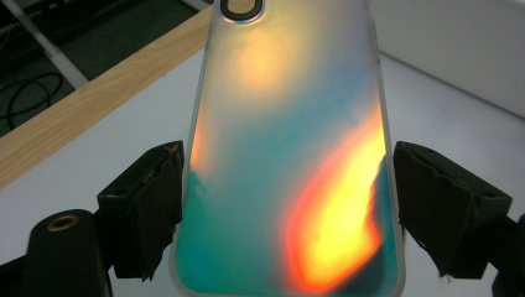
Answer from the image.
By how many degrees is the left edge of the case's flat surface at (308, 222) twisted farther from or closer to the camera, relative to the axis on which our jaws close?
1 deg farther.
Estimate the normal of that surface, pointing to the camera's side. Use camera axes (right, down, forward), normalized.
[-0.01, -0.20, -0.98]
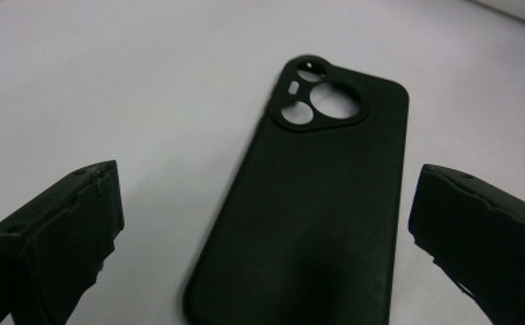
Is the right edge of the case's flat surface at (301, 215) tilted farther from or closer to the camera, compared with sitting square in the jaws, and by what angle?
2 deg farther.
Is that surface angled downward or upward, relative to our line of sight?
Up.
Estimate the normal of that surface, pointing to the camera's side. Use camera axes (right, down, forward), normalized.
[0.11, -0.52, -0.85]
